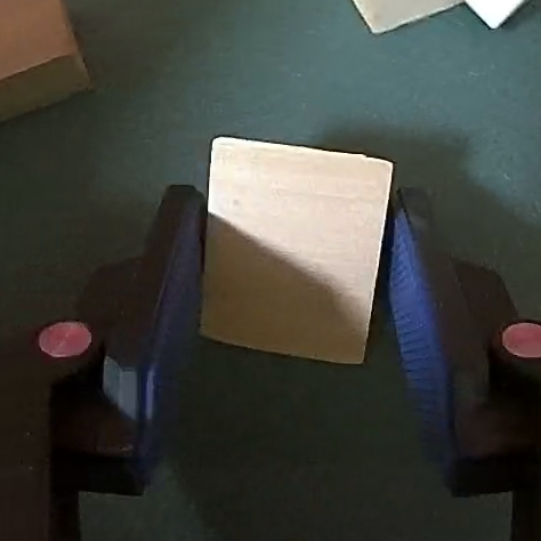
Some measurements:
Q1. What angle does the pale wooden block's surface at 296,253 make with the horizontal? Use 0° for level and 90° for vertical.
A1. 46 degrees

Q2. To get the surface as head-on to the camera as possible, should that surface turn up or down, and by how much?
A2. turn it 24 degrees up

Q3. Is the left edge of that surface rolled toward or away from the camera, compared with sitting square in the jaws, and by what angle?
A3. 8 degrees away from the camera

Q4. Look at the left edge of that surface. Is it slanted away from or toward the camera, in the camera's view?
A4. away from the camera

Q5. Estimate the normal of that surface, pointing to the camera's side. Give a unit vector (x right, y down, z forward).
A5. x=-0.17, y=0.43, z=-0.89

